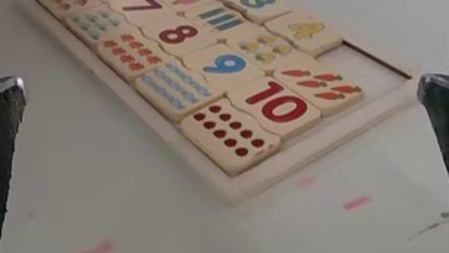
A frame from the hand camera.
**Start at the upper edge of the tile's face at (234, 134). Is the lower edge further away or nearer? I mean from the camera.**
nearer

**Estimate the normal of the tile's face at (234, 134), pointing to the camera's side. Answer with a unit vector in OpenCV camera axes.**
[0.02, -0.76, -0.65]

